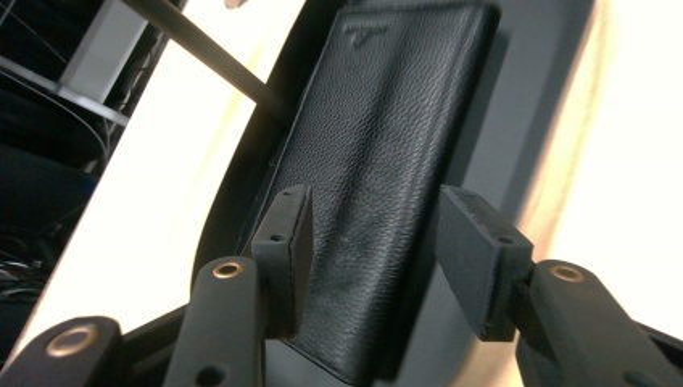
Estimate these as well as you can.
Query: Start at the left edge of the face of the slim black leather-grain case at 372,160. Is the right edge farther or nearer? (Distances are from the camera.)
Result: nearer
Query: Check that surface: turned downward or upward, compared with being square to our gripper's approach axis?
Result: up
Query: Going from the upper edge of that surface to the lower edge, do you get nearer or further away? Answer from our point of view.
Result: nearer
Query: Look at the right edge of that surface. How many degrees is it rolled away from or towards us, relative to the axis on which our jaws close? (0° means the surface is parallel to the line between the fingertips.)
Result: towards by 28 degrees
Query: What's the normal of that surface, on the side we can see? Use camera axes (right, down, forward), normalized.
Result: (-0.47, -0.30, -0.83)
